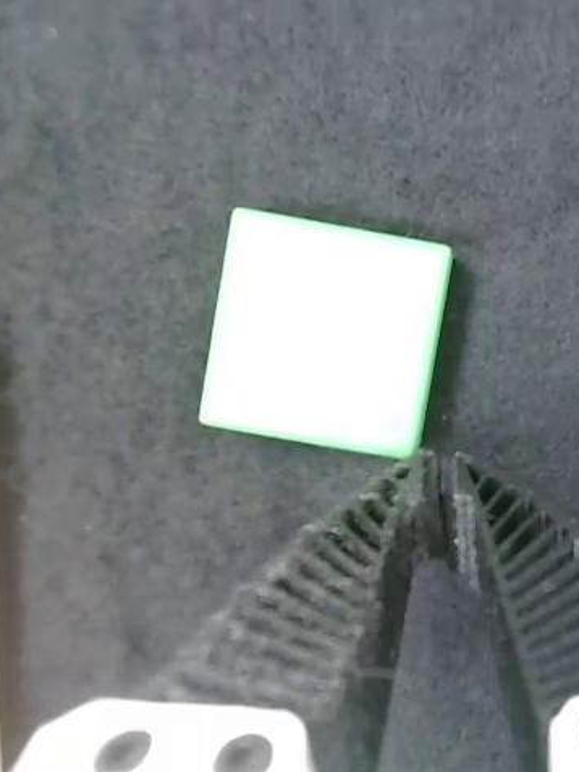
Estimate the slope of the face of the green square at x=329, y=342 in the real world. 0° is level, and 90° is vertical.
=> 2 deg
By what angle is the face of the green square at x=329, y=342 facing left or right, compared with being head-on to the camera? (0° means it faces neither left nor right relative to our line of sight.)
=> Left by 12 deg
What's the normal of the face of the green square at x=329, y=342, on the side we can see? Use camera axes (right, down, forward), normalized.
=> (-0.26, 0.04, -0.97)
